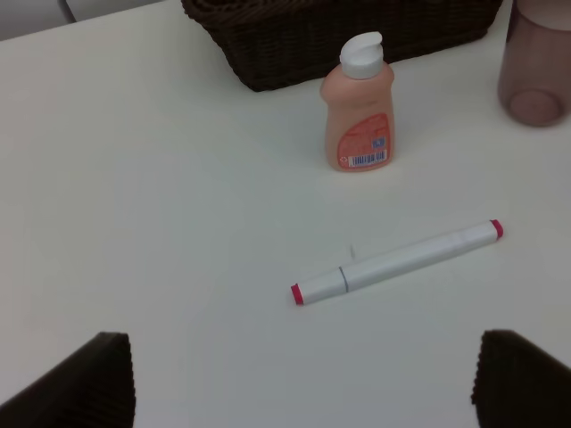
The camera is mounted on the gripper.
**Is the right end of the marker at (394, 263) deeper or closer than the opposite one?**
deeper

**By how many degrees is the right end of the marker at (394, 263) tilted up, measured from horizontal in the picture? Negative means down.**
18

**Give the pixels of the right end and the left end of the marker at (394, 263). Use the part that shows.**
(502, 228) and (293, 297)

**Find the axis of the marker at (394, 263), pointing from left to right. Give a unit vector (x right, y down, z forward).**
(0.95, -0.30, 0.10)

